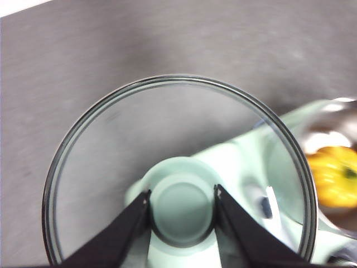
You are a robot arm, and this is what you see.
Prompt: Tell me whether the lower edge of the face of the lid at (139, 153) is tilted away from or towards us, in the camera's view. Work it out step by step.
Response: Normal (right, down, forward): [0.03, -0.23, -0.97]
Result: Towards us.

